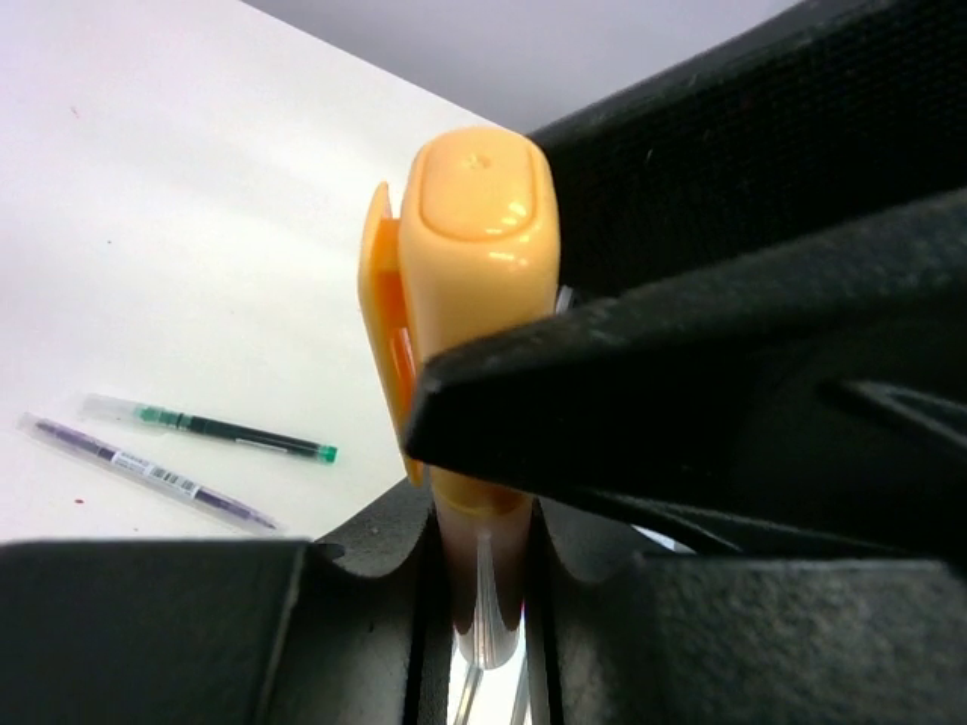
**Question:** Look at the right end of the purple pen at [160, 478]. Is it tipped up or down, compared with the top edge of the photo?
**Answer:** down

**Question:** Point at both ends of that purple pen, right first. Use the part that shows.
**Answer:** [278, 529] and [23, 419]

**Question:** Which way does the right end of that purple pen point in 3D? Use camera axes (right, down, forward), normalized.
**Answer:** [0.91, 0.42, 0.06]

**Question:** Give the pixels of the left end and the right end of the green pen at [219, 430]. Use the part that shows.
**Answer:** [85, 400] and [335, 455]

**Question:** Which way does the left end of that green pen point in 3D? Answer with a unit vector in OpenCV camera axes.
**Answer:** [-0.95, -0.24, -0.17]

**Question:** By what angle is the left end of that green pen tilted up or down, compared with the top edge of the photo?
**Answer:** up by 12°

